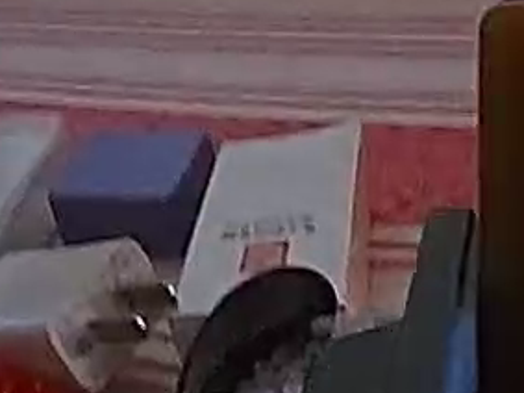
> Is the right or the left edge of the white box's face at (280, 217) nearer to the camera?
Right.
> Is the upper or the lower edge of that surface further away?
Upper.
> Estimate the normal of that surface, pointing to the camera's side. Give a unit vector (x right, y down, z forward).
[-0.24, -0.82, -0.52]
